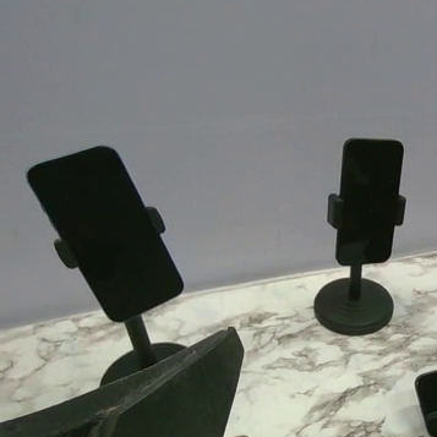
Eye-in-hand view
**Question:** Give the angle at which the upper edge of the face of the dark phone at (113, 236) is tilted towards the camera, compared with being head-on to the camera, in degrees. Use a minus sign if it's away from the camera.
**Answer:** 8

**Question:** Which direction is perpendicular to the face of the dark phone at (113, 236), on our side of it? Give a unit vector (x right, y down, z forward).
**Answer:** (0.21, 0.10, -0.97)

